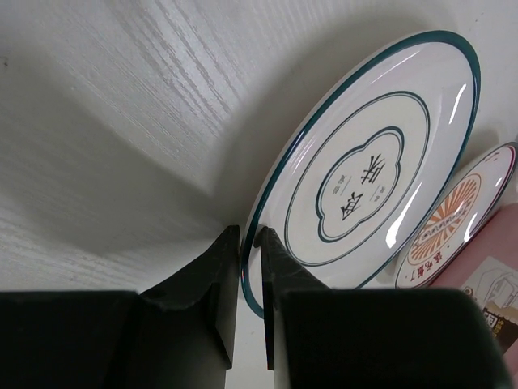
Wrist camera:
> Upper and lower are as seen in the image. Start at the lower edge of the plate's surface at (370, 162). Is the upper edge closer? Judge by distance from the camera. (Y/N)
Y
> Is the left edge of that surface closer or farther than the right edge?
closer
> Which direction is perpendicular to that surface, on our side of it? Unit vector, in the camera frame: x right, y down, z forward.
(0.53, 0.54, -0.65)
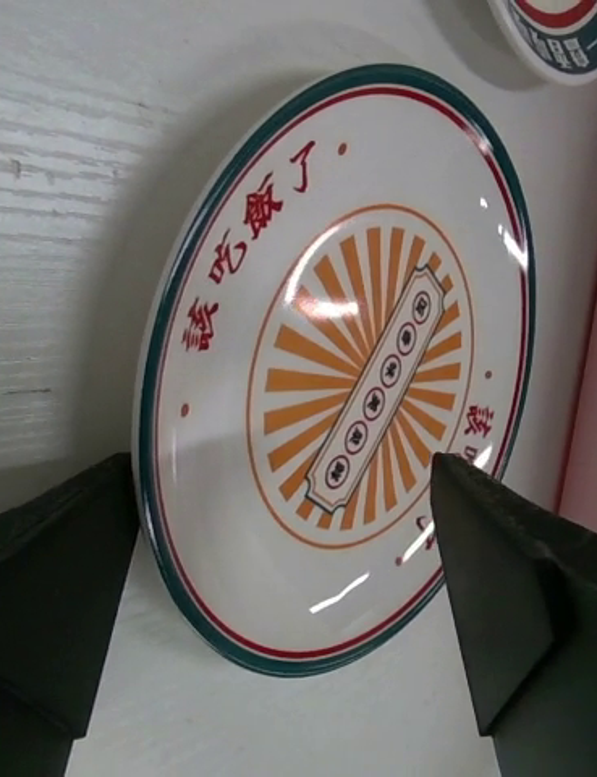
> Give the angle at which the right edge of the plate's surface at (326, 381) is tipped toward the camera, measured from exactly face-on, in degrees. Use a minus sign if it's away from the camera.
-48
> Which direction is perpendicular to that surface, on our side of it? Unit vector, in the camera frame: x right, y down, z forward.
(0.70, 0.20, -0.69)
